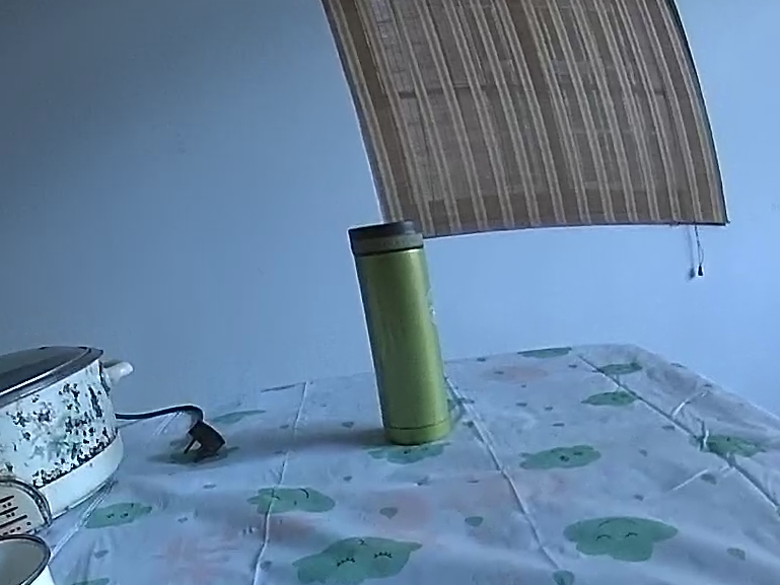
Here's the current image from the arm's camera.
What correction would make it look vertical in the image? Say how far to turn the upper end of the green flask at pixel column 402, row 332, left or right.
turn it right by 11°
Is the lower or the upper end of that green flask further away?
lower
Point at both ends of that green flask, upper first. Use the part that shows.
column 378, row 224 and column 421, row 443
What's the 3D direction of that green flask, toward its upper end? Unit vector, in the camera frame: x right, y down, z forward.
(-0.19, -0.98, -0.08)
